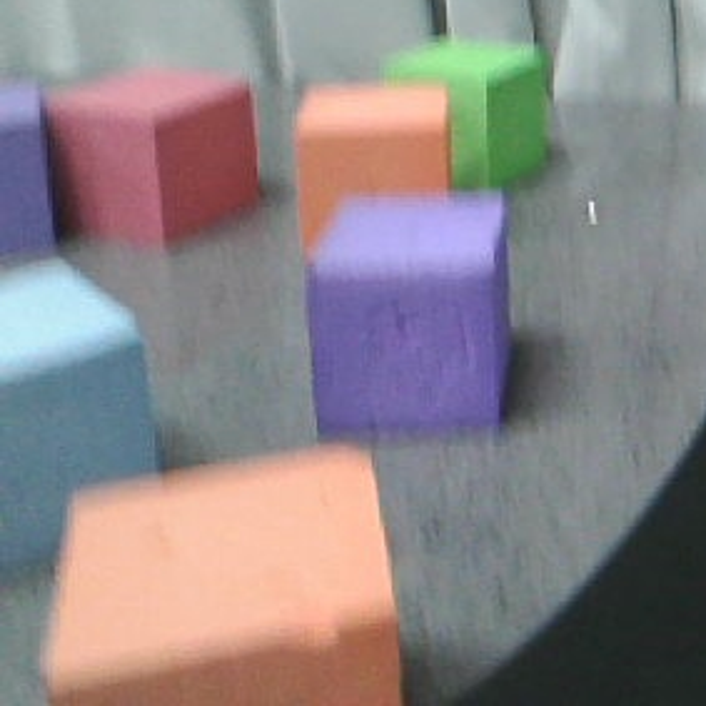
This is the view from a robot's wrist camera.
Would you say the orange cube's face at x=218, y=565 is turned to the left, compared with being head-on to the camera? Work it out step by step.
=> Normal (right, down, forward): x=-0.08, y=-0.87, z=-0.48
Result: yep
